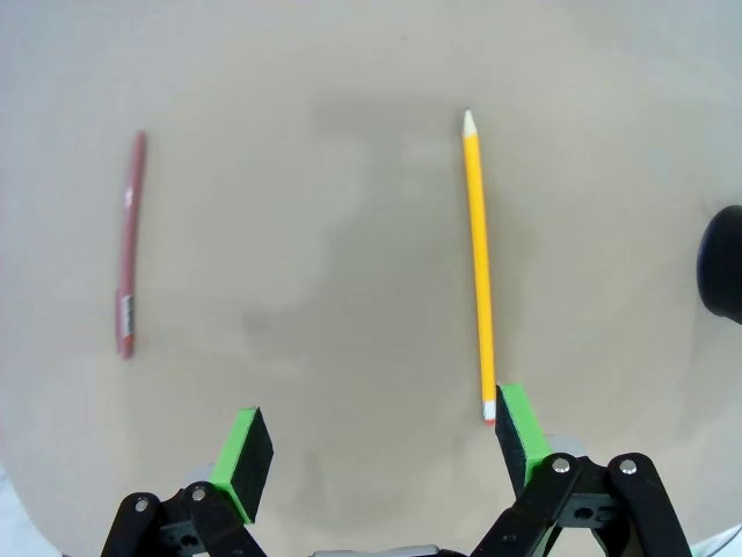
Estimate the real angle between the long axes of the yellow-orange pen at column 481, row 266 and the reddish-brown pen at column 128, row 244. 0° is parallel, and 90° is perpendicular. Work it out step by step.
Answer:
Ends: upper column 465, row 109; lower column 488, row 424
Axis, lower to upper (right, down, forward): [-0.13, -0.97, -0.22]
Other ends: upper column 142, row 131; lower column 125, row 359
Other axis, lower to upper: [0.20, -0.95, -0.22]
Result: 19 degrees
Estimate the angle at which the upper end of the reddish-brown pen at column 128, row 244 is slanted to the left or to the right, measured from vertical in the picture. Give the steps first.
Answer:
Ends: upper column 142, row 131; lower column 125, row 359
Result: right by 4 degrees
